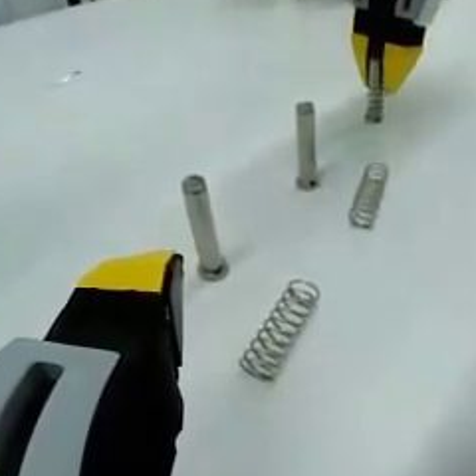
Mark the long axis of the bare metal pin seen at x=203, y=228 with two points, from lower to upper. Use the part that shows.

x=216, y=280 and x=191, y=175

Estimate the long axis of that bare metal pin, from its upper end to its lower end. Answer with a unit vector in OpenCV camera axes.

[0.11, 0.71, 0.70]

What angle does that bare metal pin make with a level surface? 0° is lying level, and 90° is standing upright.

87°

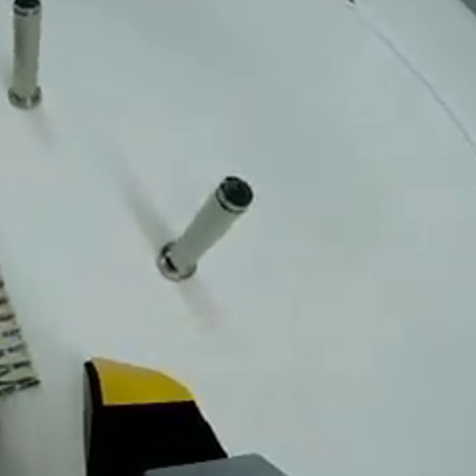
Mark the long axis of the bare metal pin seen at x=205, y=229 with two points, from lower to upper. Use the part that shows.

x=164, y=275 and x=244, y=180

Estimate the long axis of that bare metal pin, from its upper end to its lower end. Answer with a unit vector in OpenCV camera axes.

[-0.45, 0.43, 0.78]

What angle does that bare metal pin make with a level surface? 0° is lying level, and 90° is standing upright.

90°

